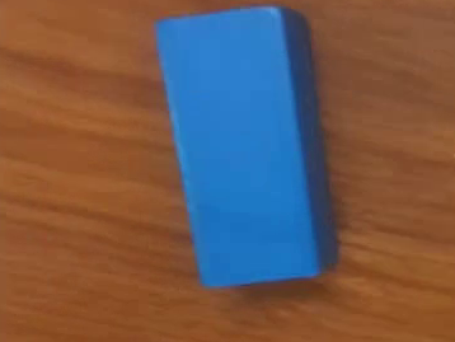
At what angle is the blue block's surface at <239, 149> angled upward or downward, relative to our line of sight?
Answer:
7 degrees down
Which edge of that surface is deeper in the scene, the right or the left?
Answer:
Left
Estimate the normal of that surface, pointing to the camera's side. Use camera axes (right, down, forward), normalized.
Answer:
x=-0.22, y=0.14, z=-0.97
